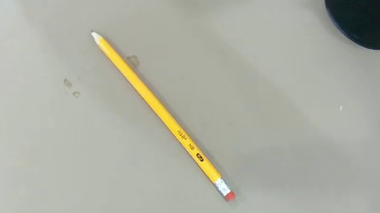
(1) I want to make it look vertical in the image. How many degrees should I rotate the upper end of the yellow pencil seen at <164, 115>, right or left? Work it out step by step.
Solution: Ends: upper <92, 32>; lower <232, 200>
Result: turn it right by 40°
